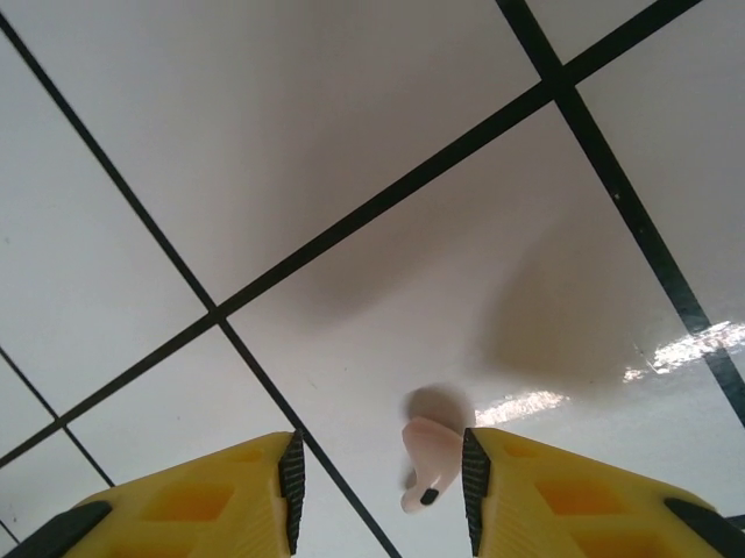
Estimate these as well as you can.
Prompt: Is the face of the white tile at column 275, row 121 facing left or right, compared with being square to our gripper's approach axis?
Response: Left.

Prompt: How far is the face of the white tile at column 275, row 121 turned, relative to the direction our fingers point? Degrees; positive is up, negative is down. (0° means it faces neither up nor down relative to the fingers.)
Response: 5

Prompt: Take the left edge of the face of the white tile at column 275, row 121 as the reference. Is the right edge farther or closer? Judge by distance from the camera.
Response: Closer.

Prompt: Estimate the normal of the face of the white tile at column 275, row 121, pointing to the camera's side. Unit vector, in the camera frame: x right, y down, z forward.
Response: x=-0.33, y=0.35, z=-0.88

